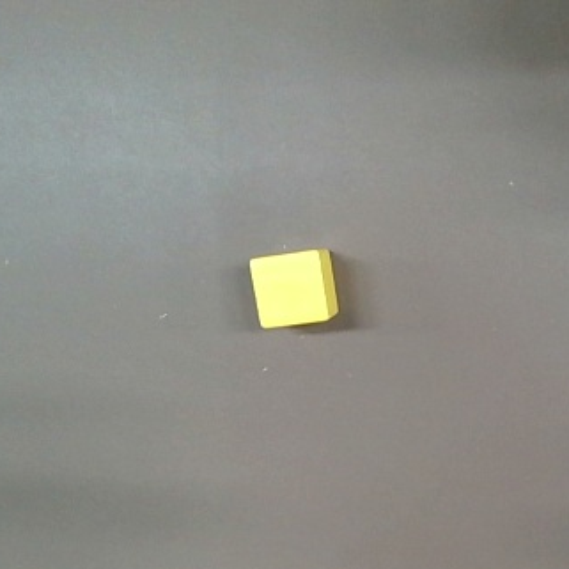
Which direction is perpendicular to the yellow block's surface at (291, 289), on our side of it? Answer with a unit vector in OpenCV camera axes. [-0.20, 0.01, -0.98]
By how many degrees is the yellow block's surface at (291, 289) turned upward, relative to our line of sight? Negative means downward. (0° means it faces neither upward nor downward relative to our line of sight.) -1
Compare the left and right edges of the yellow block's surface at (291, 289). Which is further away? The left edge
